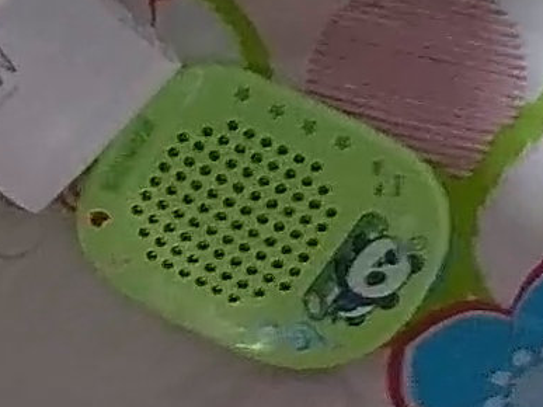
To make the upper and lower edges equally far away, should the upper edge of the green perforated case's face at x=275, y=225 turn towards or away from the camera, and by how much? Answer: turn it 12 deg away from the camera
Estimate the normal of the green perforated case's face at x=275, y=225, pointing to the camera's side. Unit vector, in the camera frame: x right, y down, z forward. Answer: (-0.06, 0.19, -0.98)
